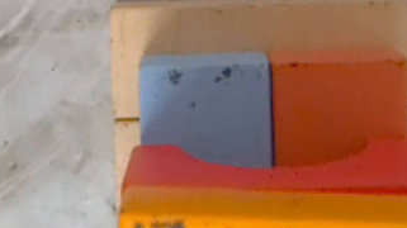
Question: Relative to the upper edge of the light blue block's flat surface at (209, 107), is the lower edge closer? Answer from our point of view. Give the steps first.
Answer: Normal (right, down, forward): [-0.02, 0.18, -0.98]
Result: no

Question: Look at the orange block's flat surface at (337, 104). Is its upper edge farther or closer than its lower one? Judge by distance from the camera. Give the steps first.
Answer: Normal (right, down, forward): [0.00, 0.18, -0.98]
Result: closer

